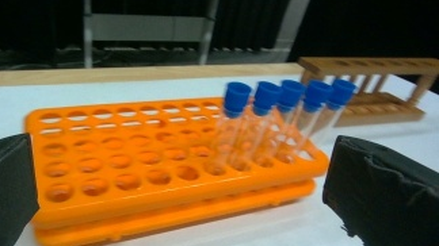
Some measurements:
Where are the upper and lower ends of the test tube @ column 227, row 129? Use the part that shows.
column 240, row 82 and column 213, row 174
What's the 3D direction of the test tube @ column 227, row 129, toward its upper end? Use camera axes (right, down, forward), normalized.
[0.20, -0.80, -0.57]
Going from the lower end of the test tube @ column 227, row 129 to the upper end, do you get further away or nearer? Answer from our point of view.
Nearer.
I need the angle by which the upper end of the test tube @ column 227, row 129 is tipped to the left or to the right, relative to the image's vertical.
To the right by 16°.
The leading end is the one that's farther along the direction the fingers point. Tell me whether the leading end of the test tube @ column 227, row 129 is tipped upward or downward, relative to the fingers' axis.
Downward.
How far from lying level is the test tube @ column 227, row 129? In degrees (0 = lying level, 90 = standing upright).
85°.
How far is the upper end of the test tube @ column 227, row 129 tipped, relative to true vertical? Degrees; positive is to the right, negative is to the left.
-1
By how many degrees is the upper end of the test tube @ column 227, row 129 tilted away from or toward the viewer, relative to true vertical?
Toward the viewer by 5°.
